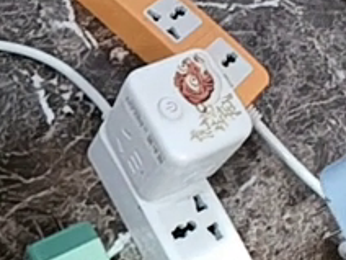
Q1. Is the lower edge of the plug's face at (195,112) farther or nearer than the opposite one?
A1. nearer

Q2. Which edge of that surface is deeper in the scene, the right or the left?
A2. right

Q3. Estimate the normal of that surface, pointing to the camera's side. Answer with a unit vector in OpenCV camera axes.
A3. (0.33, -0.46, -0.82)

